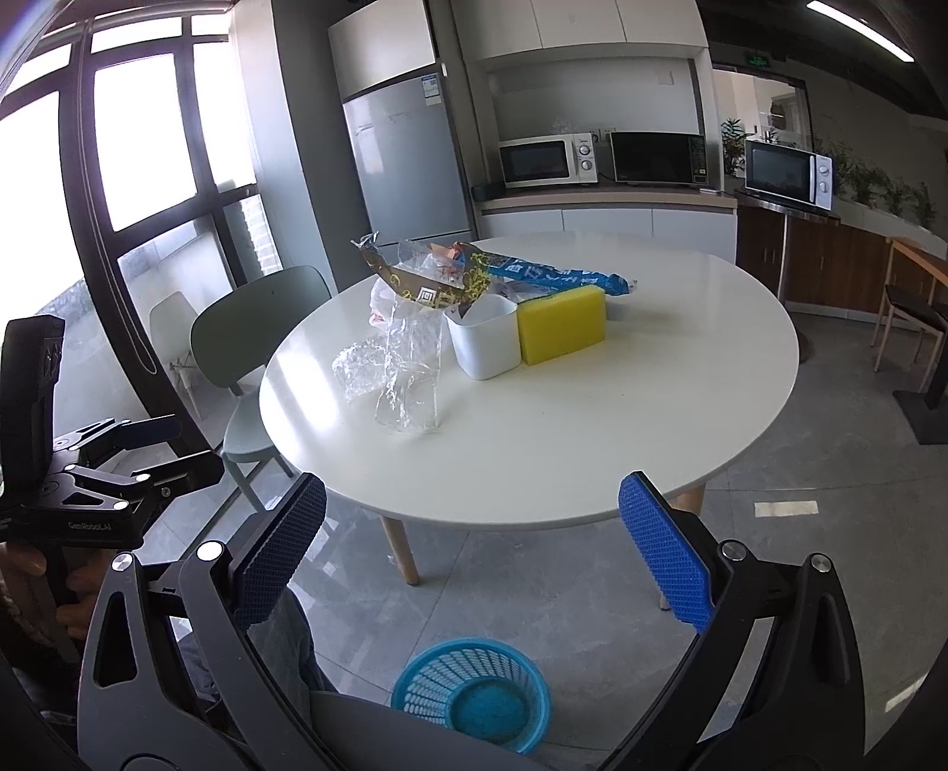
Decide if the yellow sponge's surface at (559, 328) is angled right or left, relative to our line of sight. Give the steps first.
Normal (right, down, forward): (0.22, 0.41, -0.89)
Result: right
